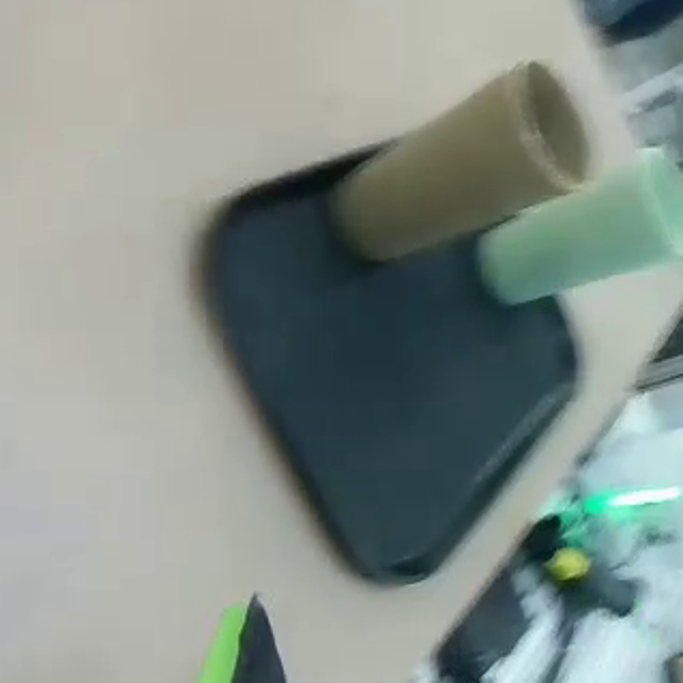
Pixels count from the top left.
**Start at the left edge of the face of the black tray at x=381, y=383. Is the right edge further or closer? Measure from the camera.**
further

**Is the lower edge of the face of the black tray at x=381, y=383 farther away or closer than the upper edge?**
closer

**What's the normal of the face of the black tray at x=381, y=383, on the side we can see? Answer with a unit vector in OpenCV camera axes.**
[0.67, -0.27, -0.69]

